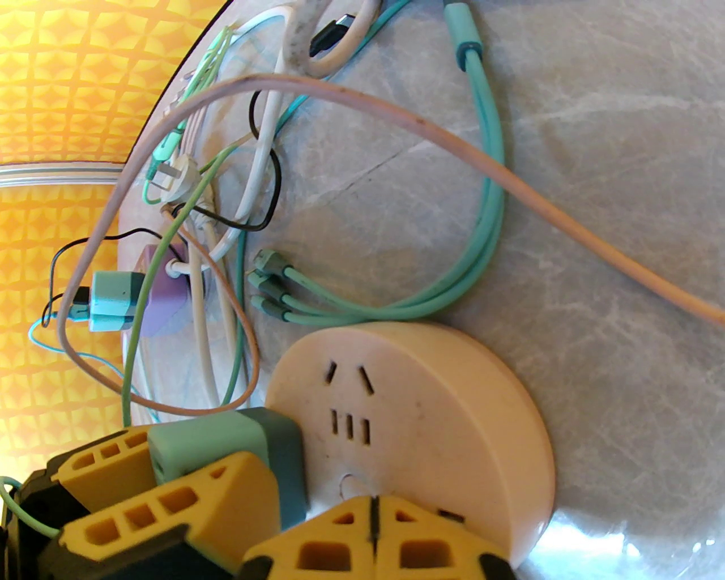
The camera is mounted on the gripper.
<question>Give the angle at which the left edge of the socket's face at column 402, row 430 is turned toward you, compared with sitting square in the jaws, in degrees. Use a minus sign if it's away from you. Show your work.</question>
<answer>Normal (right, down, forward): (-0.68, 0.00, -0.73)
Line between the fingertips: (1.00, -0.01, -0.01)
Result: -42</answer>
